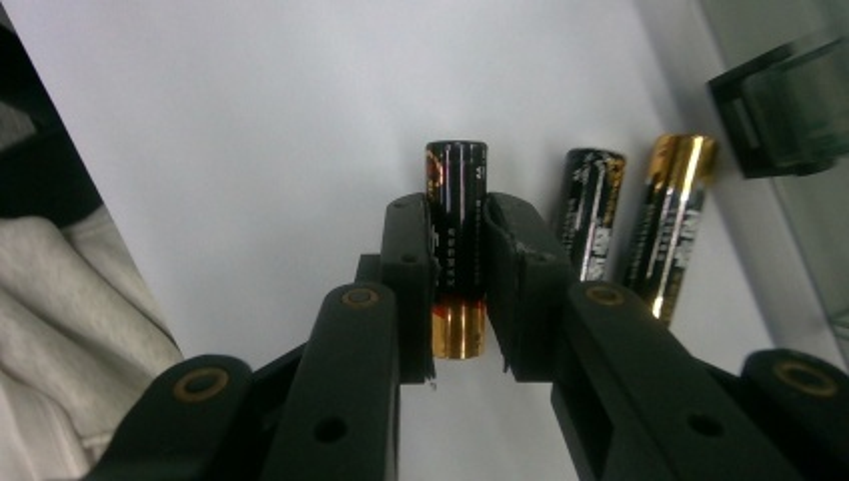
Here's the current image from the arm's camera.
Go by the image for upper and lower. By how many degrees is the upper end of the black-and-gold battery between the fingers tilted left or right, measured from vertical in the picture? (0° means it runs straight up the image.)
3 deg left.
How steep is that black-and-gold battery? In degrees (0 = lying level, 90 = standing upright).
2 deg.
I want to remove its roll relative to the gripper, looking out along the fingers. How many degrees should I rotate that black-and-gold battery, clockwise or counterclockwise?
Turn it 4 deg clockwise.
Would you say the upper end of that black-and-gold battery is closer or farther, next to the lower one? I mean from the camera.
Closer.
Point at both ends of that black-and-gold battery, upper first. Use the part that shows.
(x=451, y=140) and (x=463, y=357)
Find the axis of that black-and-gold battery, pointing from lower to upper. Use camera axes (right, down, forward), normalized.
(-0.06, -0.99, -0.12)
